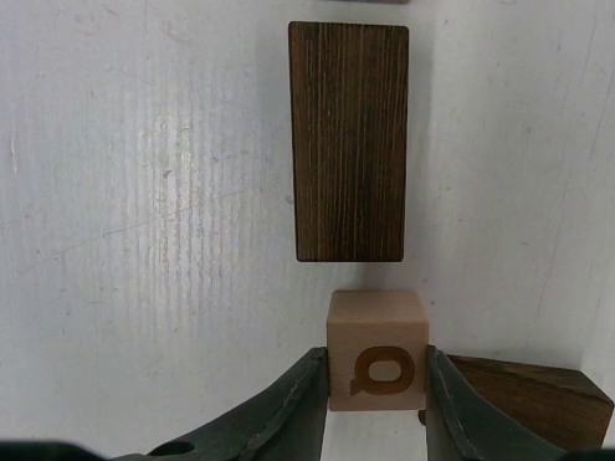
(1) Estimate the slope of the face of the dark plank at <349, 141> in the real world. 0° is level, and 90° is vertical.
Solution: 1 deg
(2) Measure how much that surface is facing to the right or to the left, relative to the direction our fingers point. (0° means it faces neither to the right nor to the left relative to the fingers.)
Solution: 6 deg right
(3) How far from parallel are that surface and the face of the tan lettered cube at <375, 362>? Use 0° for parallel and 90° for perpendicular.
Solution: 1 deg
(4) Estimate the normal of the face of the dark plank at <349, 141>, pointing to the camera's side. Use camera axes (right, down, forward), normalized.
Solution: [-0.10, 0.15, -0.98]
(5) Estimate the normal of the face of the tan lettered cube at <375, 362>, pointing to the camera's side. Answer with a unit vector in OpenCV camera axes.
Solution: [-0.08, 0.14, -0.99]
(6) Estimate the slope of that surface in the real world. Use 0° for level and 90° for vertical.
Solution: 0 deg
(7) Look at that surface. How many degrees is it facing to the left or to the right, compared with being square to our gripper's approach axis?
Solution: 7 deg right
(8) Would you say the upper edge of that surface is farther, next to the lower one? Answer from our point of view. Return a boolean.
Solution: False
